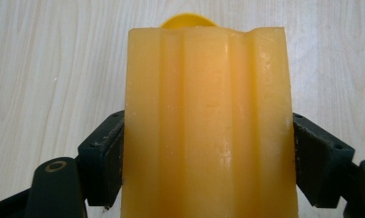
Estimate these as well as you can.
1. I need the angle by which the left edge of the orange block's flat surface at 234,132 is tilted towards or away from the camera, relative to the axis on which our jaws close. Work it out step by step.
Normal (right, down, forward): (0.05, -0.08, -1.00)
Line between the fingertips: (1.00, 0.00, -0.02)
Result: towards the camera by 4 degrees
